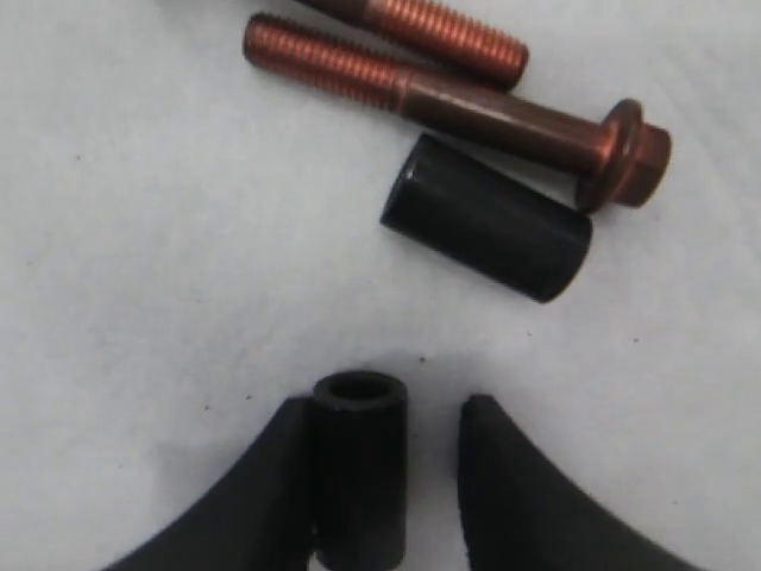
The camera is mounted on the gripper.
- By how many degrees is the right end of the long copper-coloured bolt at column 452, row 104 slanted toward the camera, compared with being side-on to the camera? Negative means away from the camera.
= -2
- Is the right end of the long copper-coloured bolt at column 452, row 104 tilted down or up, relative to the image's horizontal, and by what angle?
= Down by 19°.
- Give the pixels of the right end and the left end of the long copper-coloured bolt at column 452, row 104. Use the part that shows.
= column 661, row 176 and column 246, row 31
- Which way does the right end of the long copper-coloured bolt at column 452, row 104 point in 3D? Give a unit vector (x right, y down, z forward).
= [0.95, 0.32, 0.02]
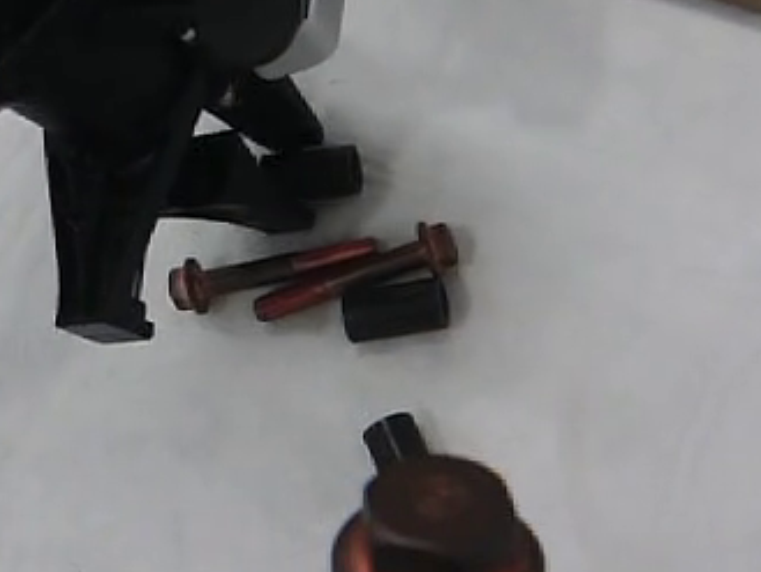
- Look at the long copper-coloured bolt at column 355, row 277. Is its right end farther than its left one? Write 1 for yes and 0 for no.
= 0
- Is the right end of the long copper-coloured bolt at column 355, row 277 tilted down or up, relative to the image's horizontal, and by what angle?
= Up by 20°.
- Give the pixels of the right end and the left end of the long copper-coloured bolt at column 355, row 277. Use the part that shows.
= column 455, row 241 and column 255, row 313
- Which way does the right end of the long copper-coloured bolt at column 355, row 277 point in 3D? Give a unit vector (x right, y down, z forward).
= [0.91, -0.33, -0.25]
